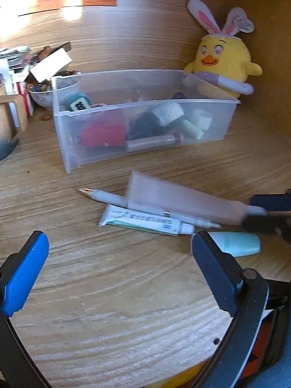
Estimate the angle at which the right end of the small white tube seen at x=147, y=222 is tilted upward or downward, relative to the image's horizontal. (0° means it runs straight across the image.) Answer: 11 degrees downward
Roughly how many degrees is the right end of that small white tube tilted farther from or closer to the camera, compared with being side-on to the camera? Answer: 1 degree closer to the camera
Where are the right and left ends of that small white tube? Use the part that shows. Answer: x=194, y=230 and x=101, y=212
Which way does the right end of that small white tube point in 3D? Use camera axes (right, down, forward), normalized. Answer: (0.98, 0.18, -0.06)
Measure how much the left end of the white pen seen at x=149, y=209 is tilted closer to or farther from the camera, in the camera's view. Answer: 3 degrees farther from the camera
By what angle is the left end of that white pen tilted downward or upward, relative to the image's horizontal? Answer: 15 degrees upward
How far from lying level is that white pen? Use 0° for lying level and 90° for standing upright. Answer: 0 degrees
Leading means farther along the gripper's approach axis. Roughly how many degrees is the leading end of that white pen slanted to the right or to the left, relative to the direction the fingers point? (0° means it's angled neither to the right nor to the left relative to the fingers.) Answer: 73 degrees to the left
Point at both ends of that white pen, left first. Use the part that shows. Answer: x=78, y=190 and x=221, y=227
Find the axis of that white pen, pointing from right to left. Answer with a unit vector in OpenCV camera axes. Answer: (-0.97, -0.24, 0.09)
